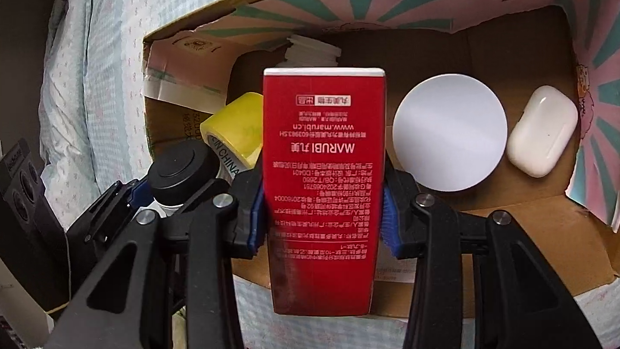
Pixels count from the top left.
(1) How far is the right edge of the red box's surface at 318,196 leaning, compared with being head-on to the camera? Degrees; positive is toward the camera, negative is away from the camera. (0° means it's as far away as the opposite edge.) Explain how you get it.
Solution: Normal (right, down, forward): x=-0.08, y=0.29, z=-0.95
Result: 3
